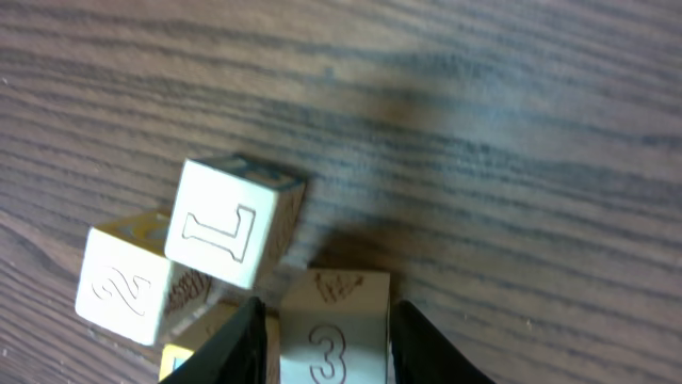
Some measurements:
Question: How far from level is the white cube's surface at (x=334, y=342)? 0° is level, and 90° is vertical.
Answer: 6 degrees

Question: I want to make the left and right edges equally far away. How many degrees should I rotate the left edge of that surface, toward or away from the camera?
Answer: turn it toward the camera by 6 degrees

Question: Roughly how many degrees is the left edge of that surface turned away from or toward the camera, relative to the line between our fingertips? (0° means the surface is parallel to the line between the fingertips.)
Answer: away by 5 degrees

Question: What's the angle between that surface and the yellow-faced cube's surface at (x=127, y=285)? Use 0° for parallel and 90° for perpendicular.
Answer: 5 degrees

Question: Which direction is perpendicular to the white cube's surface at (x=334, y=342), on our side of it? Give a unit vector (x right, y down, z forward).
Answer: x=-0.08, y=0.05, z=-1.00

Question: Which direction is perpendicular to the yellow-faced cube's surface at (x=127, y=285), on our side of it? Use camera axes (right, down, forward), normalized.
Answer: x=-0.15, y=0.11, z=-0.98

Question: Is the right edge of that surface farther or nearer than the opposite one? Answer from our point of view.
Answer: nearer

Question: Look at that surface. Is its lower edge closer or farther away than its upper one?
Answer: farther away

